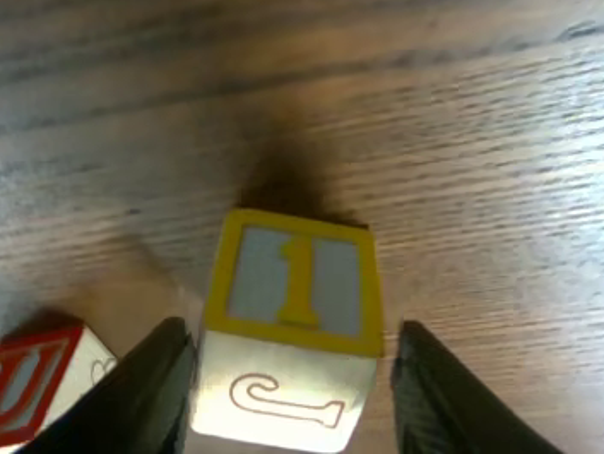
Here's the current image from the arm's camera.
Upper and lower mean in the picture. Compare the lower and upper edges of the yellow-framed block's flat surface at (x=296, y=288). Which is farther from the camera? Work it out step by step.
Normal (right, down, forward): [0.14, -0.67, -0.73]
Result: Upper
